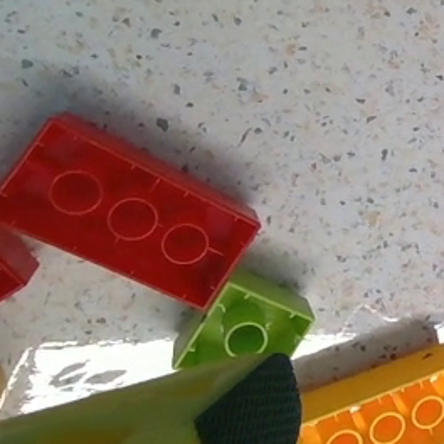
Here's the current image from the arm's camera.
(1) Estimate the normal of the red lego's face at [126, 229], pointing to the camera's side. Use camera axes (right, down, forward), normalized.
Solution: (0.04, 0.22, -0.97)
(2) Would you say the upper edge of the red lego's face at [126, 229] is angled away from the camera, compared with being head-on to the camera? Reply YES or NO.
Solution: NO
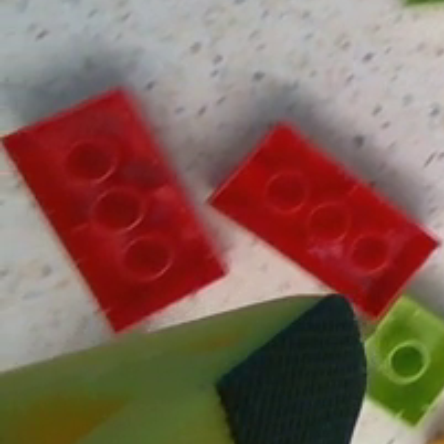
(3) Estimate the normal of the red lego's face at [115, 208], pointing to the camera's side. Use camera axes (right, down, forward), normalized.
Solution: (0.02, 0.10, -1.00)
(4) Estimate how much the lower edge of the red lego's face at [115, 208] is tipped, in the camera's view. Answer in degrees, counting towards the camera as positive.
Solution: -5
